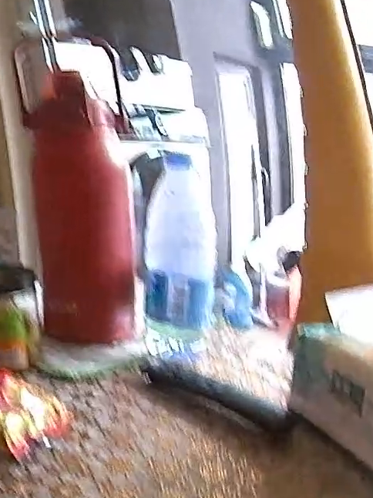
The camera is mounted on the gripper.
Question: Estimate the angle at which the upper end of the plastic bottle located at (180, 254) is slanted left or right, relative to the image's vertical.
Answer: Right by 2°

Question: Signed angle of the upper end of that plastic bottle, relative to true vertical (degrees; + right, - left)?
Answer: 2

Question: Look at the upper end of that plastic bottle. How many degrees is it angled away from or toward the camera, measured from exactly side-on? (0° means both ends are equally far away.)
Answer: 0°

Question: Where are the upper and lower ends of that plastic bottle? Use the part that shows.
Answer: (180, 153) and (173, 355)

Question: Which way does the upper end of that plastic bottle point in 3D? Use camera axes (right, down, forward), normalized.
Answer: x=0.09, y=-1.00, z=0.01

